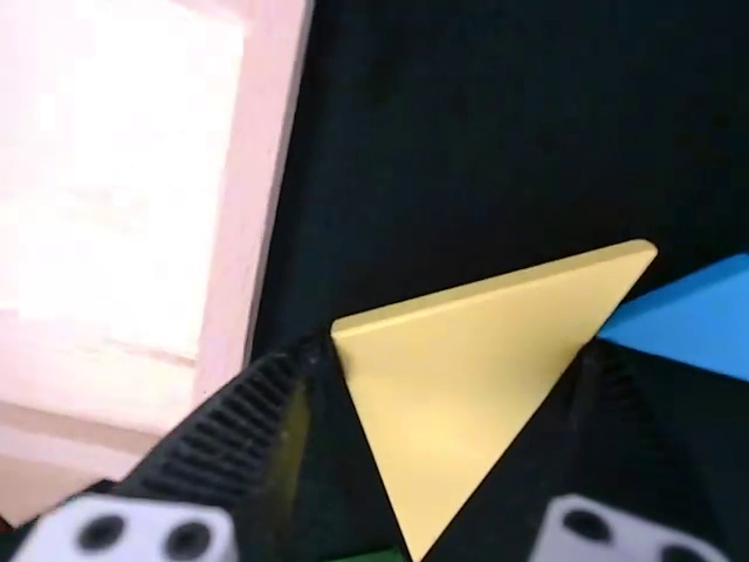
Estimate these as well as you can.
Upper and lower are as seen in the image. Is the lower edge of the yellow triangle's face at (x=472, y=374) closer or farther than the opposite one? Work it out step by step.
Normal (right, down, forward): x=0.00, y=0.48, z=-0.88
Result: Farther
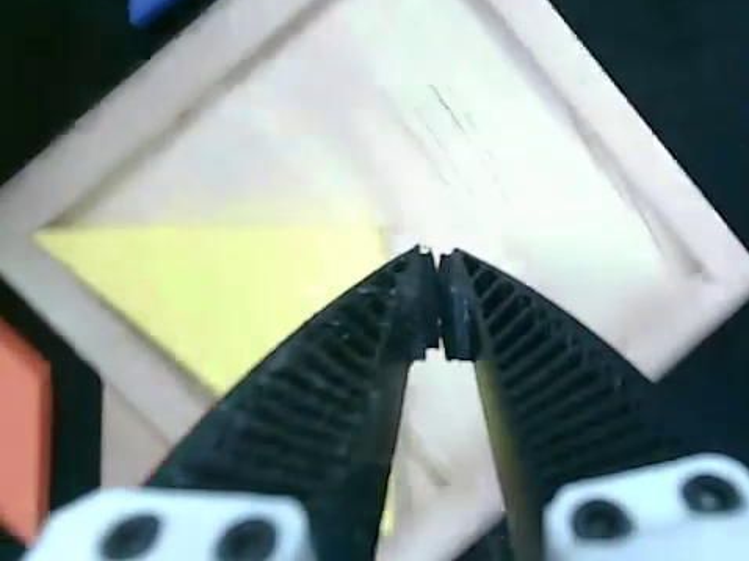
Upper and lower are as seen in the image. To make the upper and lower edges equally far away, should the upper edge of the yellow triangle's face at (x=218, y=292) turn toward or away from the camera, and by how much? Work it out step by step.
Normal (right, down, forward): x=0.01, y=0.21, z=-0.98
Result: Turn it away from the camera by 13°
